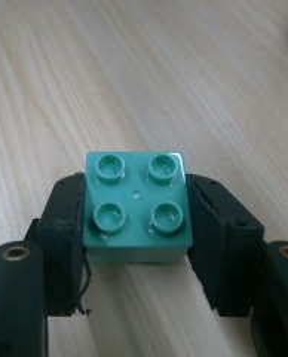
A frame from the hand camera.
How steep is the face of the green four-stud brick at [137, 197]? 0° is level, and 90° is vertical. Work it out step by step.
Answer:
Normal (right, down, forward): (0.07, -0.52, -0.85)
Up: (0.08, -0.46, -0.88)
Result: 4°
